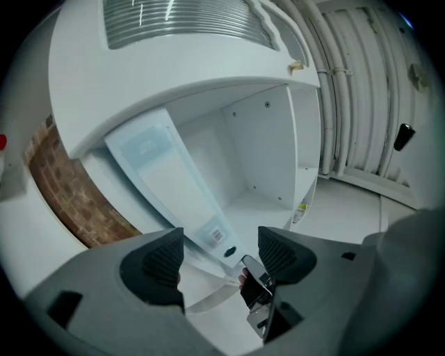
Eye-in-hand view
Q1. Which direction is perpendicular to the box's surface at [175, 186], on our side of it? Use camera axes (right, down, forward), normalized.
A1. x=0.59, y=0.20, z=-0.78

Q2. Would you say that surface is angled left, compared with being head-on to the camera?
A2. No.

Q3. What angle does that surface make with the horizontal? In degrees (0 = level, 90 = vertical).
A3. 85 degrees.

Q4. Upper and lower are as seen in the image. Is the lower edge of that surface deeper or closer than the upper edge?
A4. Deeper.

